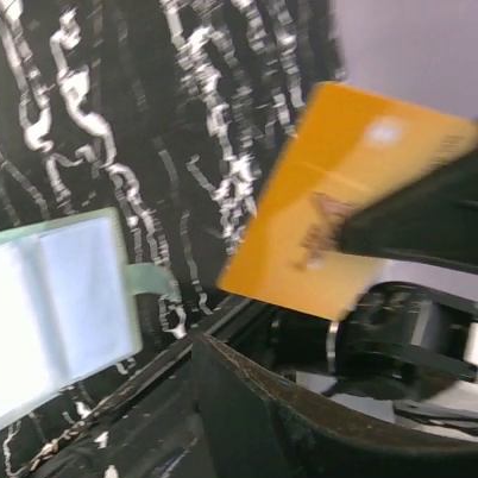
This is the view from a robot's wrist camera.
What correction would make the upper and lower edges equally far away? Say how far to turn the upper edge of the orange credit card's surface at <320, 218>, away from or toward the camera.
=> Turn it away from the camera by 28 degrees
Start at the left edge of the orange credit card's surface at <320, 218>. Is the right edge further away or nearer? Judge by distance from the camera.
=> Further away
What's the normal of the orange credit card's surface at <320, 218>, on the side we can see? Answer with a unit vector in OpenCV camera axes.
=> (0.09, 0.49, -0.87)
